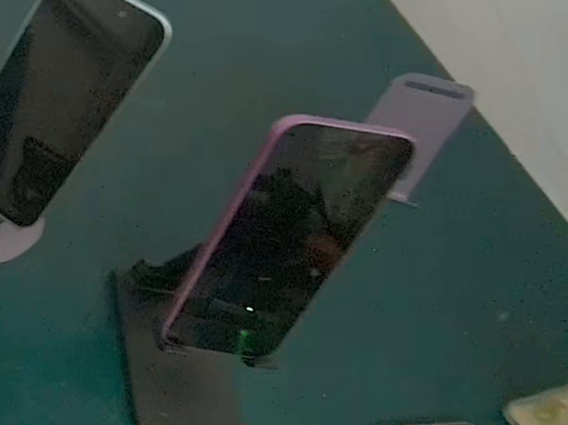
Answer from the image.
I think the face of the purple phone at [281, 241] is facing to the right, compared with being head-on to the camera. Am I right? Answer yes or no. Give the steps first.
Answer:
Normal (right, down, forward): [0.42, 0.55, -0.72]
Result: yes
